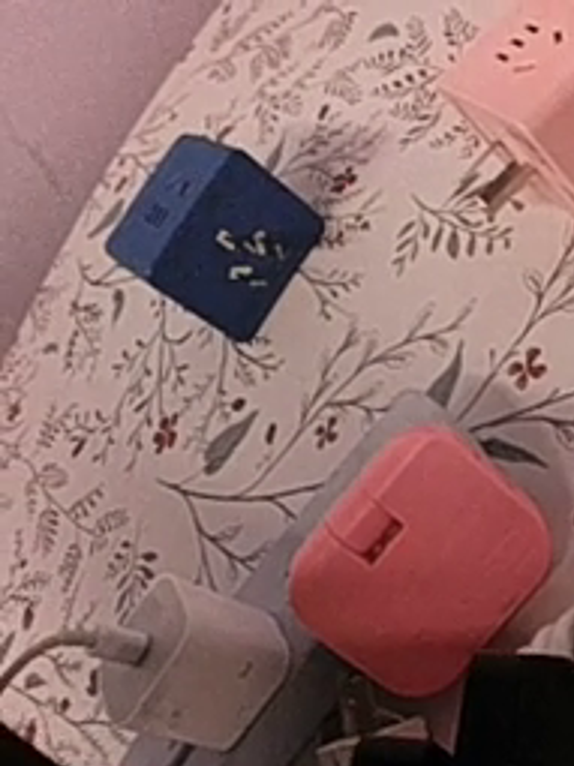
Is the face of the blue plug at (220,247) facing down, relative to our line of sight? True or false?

true

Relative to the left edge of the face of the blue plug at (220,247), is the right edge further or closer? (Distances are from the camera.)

further

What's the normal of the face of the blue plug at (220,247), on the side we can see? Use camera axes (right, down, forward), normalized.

(0.47, 0.31, -0.83)

